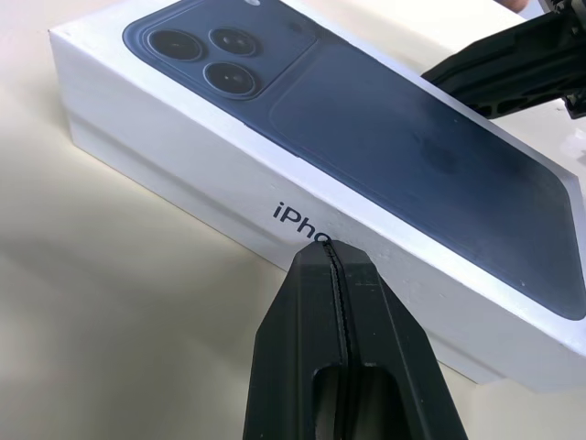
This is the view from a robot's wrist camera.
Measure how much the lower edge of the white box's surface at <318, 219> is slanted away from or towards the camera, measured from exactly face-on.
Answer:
Away by 46 degrees.
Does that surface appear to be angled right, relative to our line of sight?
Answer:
No.
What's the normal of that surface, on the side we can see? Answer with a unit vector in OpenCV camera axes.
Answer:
x=-0.40, y=0.67, z=-0.62
